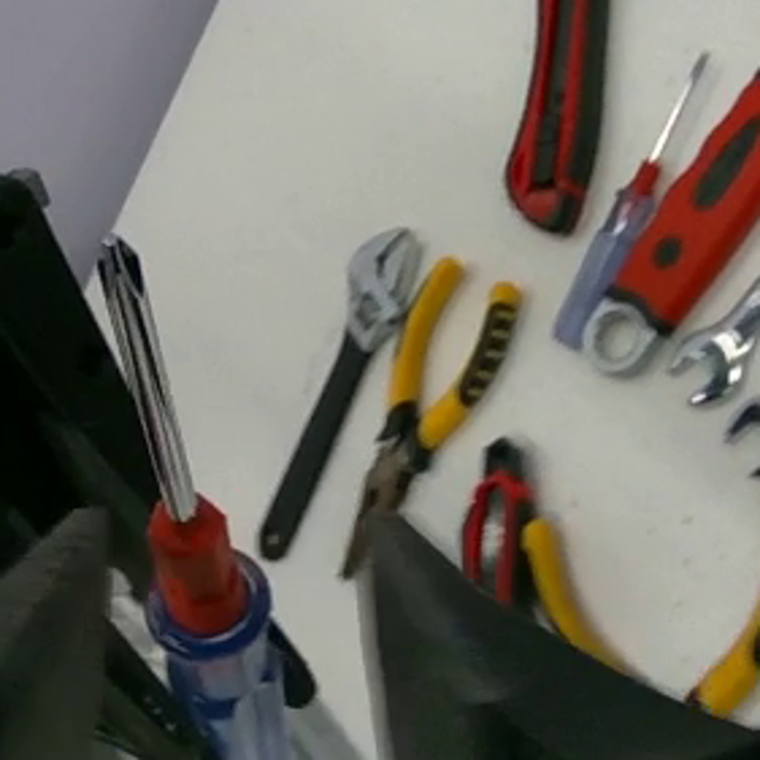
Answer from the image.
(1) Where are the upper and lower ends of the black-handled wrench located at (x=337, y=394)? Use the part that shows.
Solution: (x=406, y=229) and (x=268, y=559)
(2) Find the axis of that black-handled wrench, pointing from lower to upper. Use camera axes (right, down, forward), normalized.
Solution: [0.38, -0.91, -0.17]
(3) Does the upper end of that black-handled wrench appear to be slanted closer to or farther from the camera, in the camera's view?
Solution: closer
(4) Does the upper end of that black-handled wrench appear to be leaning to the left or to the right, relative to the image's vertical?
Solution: right
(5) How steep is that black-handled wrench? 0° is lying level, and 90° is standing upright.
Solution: 2 degrees
